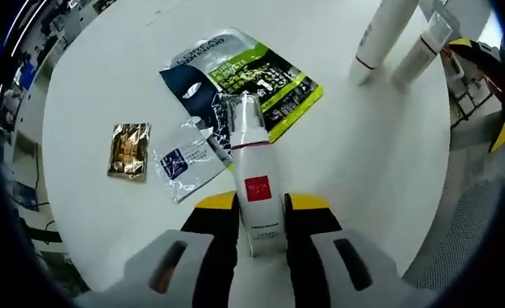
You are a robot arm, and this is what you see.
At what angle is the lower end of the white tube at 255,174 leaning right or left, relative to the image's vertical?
right by 11 deg
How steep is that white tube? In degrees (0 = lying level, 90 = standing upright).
2 deg
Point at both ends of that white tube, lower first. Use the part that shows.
271,253 and 241,94
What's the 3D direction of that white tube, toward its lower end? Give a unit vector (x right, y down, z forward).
x=0.17, y=0.97, z=-0.18
